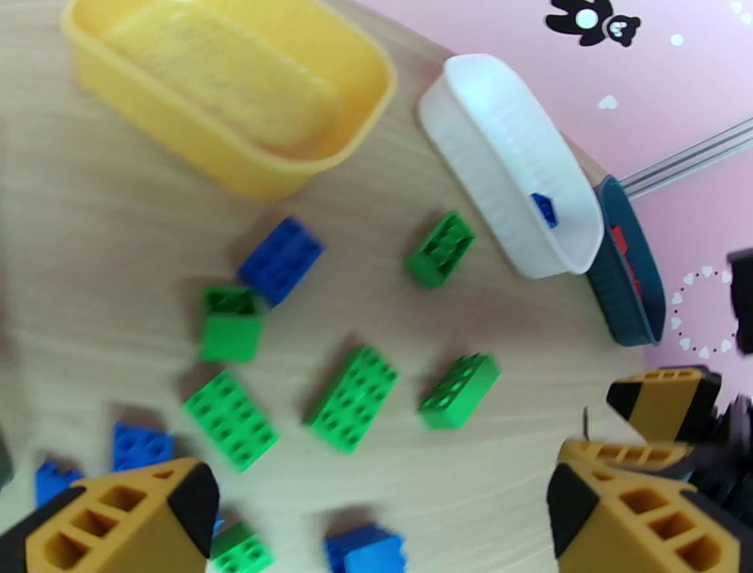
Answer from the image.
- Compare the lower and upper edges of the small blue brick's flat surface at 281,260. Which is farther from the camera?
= upper
